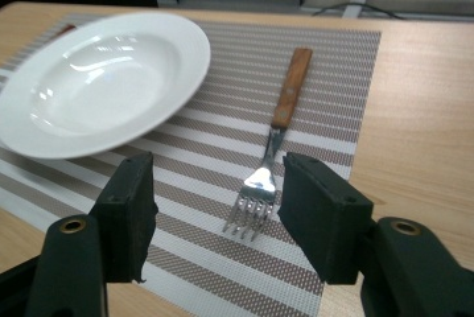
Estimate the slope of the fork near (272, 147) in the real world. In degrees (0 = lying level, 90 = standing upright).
3°.
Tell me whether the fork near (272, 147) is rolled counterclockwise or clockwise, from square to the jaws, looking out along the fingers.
CW.
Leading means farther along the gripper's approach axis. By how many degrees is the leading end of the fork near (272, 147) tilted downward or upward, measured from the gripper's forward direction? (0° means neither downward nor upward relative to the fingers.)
42° up.
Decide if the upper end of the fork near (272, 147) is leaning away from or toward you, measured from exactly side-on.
Away.
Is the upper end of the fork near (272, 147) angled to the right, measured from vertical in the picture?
Yes.
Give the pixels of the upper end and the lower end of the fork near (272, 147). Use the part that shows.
(303, 48) and (242, 239)
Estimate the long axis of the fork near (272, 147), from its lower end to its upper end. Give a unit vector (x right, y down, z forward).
(0.31, -0.80, 0.51)
